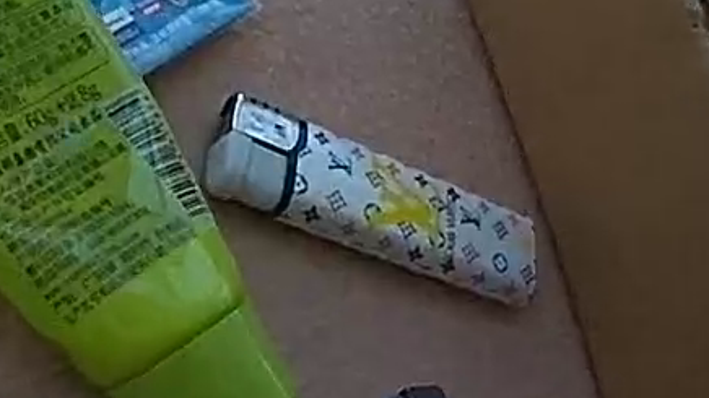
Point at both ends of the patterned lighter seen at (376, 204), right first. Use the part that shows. (541, 274) and (211, 135)
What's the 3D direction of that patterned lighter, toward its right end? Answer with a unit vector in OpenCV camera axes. (0.81, 0.34, 0.47)
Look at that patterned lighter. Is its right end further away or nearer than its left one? Further away
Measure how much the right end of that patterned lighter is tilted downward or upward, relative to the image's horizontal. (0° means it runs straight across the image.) 23 degrees downward
